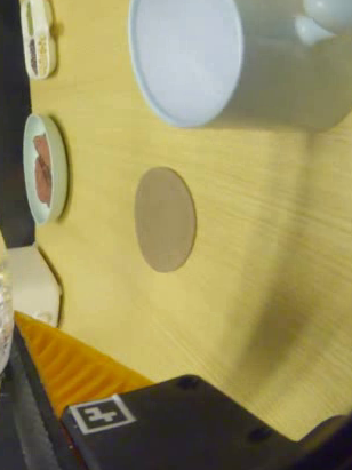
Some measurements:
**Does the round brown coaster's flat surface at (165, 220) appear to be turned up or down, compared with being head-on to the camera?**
down

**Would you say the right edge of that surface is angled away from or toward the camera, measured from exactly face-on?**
toward

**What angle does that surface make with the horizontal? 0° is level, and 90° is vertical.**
0 deg

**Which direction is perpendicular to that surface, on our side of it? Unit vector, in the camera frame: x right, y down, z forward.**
x=-0.82, y=0.12, z=-0.56

